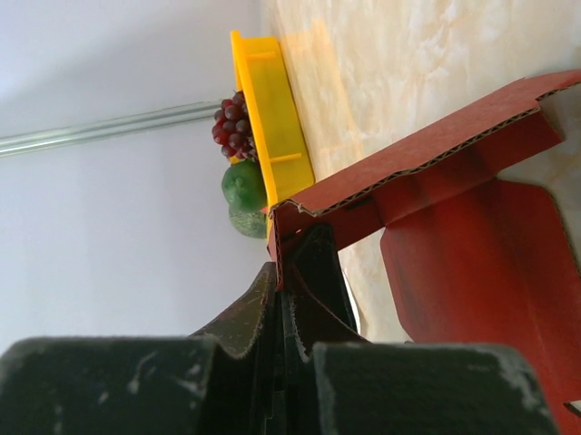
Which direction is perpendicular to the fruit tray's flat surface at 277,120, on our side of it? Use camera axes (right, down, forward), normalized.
[0.26, -0.28, -0.92]

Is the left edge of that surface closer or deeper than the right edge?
closer

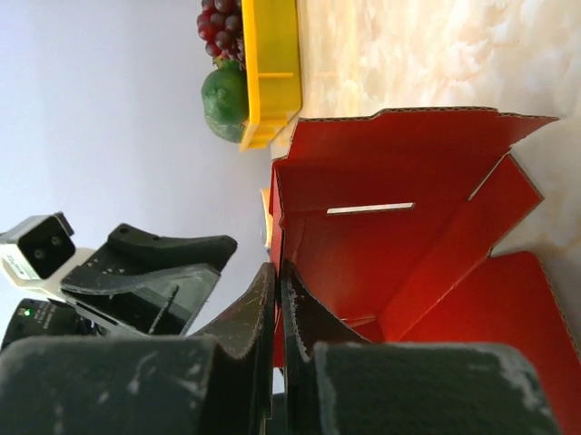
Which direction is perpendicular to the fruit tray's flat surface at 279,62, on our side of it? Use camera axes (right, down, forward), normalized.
[0.39, 0.07, -0.92]

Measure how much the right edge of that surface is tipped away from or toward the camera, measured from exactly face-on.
23° away

